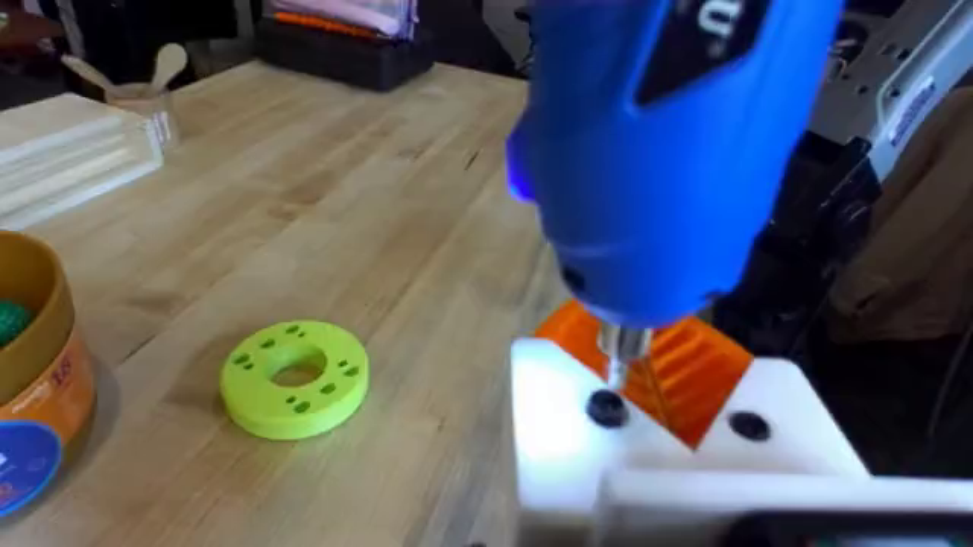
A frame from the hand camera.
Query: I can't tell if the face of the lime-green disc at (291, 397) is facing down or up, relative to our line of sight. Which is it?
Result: up
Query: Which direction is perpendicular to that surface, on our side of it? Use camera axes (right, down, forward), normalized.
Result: x=0.09, y=-0.81, z=-0.59
